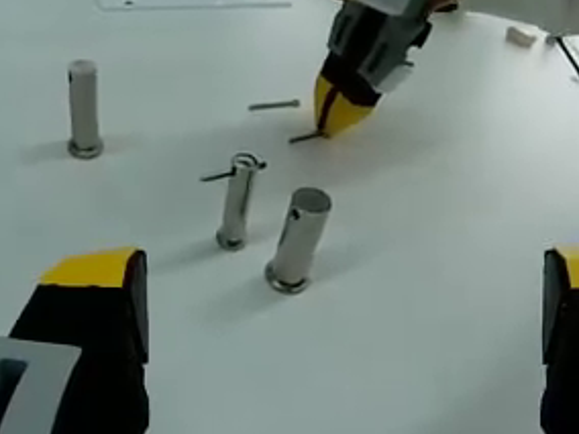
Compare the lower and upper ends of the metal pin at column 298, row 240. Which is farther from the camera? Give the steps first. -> Ends: upper column 315, row 188; lower column 282, row 292
Axis, lower to upper (right, down, forward): x=0.20, y=-0.70, z=-0.69
Result: Lower
